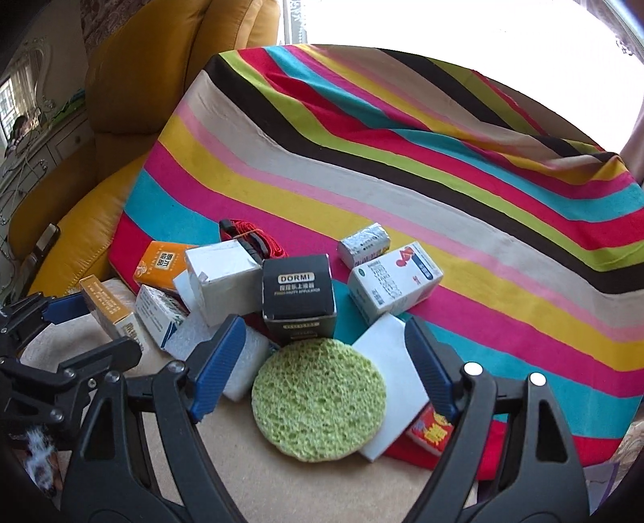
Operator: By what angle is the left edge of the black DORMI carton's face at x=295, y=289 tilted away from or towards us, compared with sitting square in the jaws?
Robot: 4 degrees away
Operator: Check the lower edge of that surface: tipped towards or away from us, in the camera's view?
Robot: towards
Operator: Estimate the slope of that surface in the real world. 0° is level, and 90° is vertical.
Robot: 5 degrees
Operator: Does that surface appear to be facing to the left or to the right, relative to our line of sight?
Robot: left
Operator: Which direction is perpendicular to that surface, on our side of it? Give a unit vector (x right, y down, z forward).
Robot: (-0.07, -0.53, -0.84)
